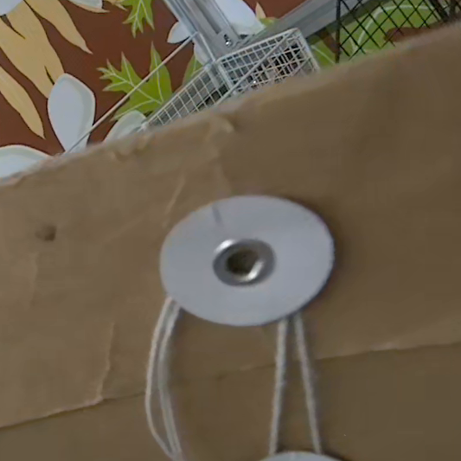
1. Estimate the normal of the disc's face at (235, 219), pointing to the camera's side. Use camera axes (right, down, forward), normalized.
(0.10, 0.58, -0.81)
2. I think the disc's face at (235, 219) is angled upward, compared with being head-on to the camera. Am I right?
No.
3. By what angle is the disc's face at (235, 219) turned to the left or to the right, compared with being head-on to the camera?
To the right by 7°.
